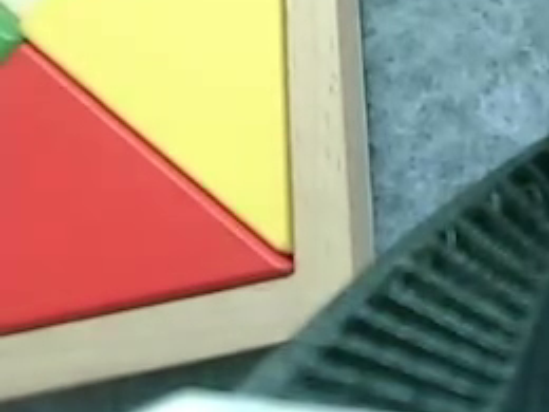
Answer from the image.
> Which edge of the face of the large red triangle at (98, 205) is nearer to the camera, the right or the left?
Right
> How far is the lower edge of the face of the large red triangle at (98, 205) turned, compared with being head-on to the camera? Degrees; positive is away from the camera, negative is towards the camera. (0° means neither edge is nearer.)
-9
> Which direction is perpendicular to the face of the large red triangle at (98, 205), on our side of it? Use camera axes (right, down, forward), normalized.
[-0.52, -0.10, -0.85]
